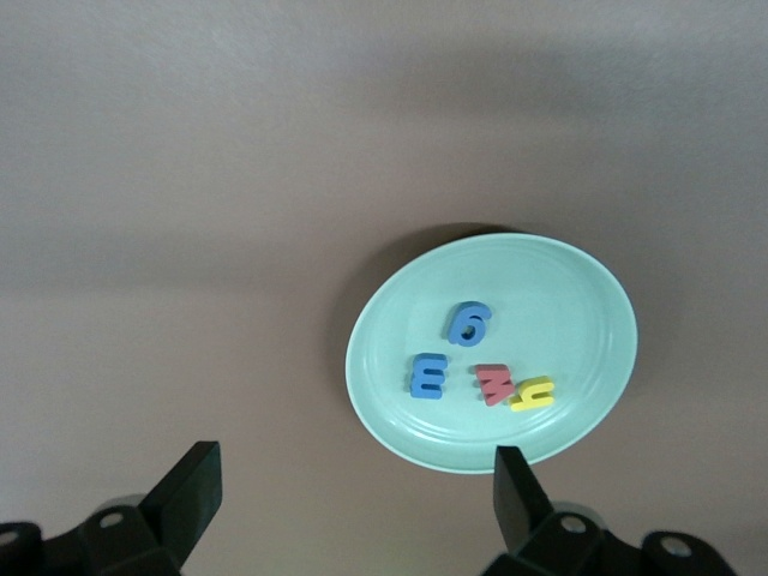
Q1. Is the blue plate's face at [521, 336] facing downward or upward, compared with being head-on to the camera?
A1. down

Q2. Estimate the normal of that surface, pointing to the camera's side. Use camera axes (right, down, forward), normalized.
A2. [0.02, 0.44, -0.90]

